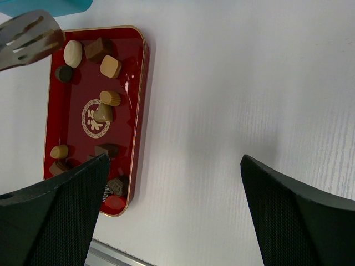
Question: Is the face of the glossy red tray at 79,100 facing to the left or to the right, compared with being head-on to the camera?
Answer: to the left

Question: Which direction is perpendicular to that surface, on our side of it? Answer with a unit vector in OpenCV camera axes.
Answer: (-0.43, 0.03, -0.90)

